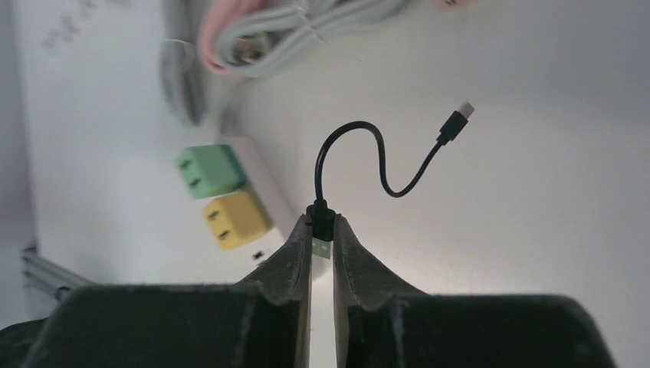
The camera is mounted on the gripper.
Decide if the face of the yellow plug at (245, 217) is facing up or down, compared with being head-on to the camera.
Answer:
Up
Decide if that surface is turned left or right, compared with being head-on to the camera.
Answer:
Right
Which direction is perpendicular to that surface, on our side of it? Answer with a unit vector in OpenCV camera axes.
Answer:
[0.71, -0.50, -0.50]
